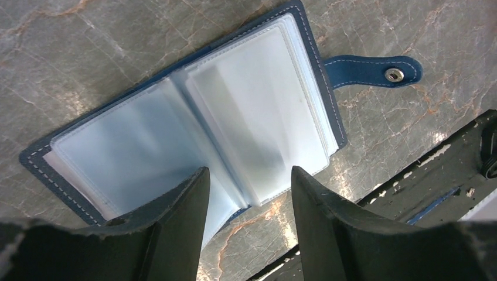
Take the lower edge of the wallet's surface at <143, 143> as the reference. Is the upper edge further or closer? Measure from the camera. closer
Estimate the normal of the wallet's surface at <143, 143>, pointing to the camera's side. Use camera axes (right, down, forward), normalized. x=0.23, y=0.30, z=-0.93
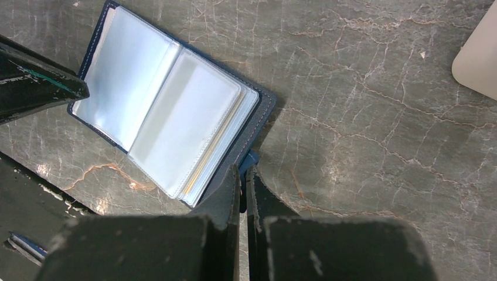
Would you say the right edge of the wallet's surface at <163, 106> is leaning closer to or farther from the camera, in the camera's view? closer
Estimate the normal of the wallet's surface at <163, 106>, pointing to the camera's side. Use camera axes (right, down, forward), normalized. x=-0.32, y=0.04, z=-0.95
